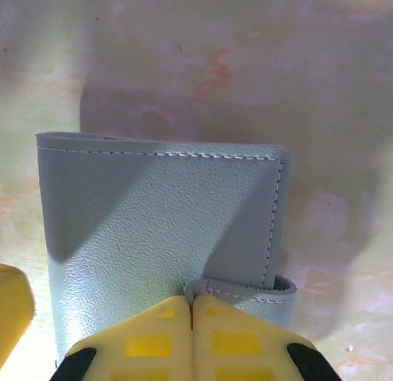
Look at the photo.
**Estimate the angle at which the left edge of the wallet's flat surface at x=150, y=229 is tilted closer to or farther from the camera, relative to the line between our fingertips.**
farther from the camera by 6°

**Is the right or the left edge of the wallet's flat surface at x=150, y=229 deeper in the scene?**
the left edge

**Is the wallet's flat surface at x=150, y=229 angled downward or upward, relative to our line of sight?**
downward

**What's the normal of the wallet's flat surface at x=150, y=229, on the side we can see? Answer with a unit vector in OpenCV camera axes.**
[-0.08, 0.27, -0.96]

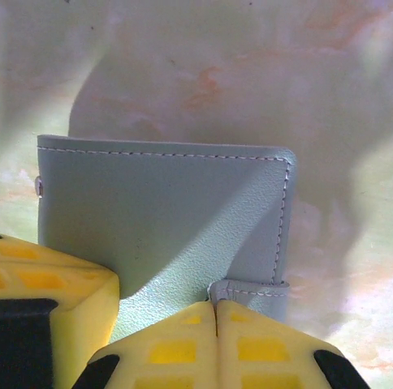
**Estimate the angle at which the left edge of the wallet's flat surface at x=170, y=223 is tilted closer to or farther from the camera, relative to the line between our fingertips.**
closer to the camera by 1°

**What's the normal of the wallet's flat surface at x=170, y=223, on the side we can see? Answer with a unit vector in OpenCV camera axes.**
[-0.03, 0.21, -0.98]

